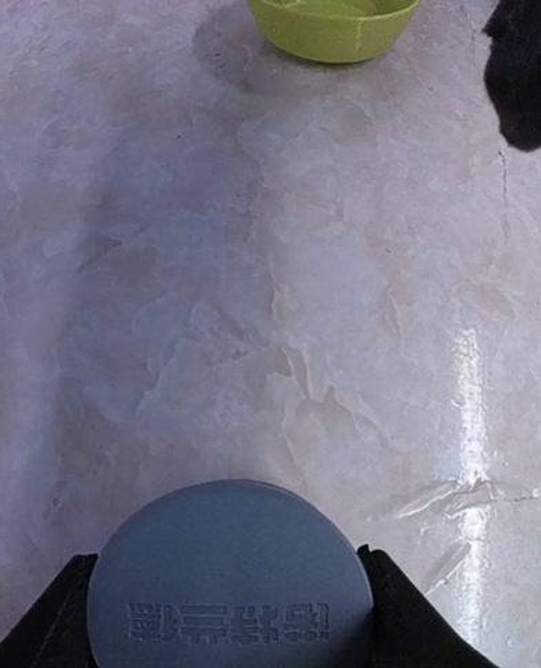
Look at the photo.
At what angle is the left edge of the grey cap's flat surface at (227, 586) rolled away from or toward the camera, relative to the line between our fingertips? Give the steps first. Normal (right, down, forward): (0.04, -0.35, -0.93)
Line between the fingertips: (1.00, -0.02, 0.09)
Result: Away from the camera by 2°.
